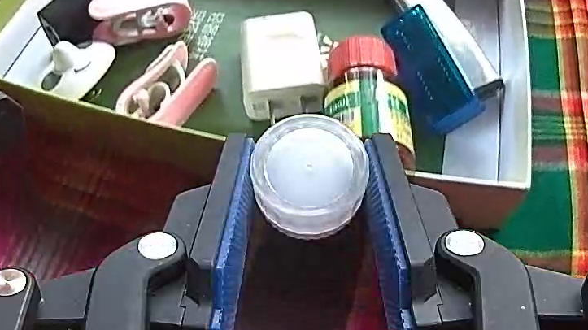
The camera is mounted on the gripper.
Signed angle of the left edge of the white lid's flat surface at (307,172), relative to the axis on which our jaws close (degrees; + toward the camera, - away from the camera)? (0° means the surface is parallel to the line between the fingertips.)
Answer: 1
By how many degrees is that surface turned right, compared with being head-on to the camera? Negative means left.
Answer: 1
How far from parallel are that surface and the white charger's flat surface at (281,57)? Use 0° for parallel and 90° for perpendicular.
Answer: 9 degrees
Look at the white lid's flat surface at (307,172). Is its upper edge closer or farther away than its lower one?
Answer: farther away
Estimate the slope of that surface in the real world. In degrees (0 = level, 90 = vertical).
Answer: 11 degrees
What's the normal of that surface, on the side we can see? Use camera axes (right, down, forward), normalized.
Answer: x=0.00, y=-0.33, z=-0.94
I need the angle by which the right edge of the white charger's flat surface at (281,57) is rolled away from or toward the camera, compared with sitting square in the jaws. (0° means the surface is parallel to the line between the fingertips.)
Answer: 1 degree toward
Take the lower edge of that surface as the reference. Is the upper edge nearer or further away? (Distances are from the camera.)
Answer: further away
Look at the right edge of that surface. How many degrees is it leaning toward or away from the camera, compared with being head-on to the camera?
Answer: 4 degrees toward
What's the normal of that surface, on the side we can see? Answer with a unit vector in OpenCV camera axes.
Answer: x=-0.04, y=-0.47, z=-0.88
